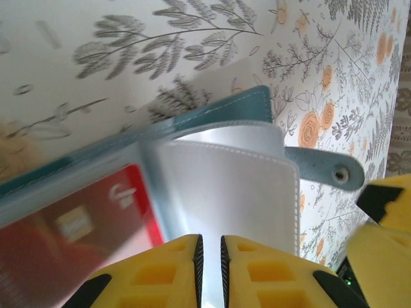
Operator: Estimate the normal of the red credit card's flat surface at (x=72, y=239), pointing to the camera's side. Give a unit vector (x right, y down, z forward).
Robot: (0.68, 0.18, -0.72)
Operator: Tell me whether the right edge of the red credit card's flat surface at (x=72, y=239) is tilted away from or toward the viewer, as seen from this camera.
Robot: Away from the viewer
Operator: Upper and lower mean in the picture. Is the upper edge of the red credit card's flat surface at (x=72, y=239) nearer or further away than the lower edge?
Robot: Nearer
